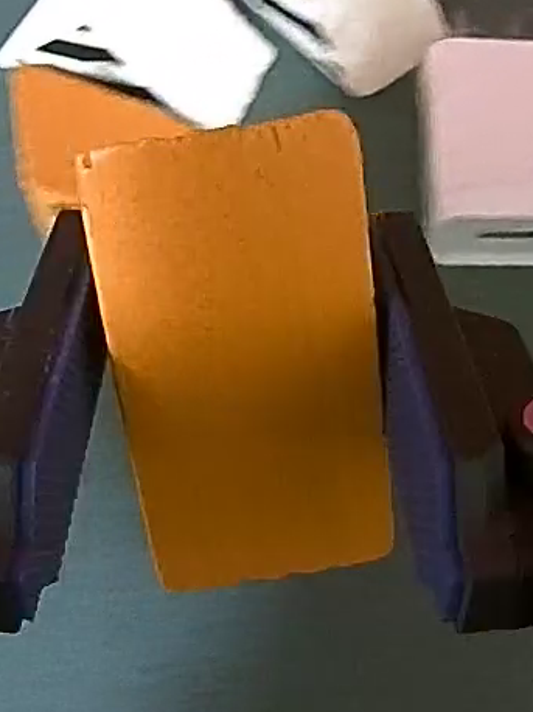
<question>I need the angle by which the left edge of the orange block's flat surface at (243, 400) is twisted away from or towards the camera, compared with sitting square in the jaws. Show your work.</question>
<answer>Normal (right, down, forward): x=0.08, y=0.48, z=-0.87
Line between the fingertips: x=1.00, y=0.00, z=0.04
Result: Towards by 3 deg</answer>
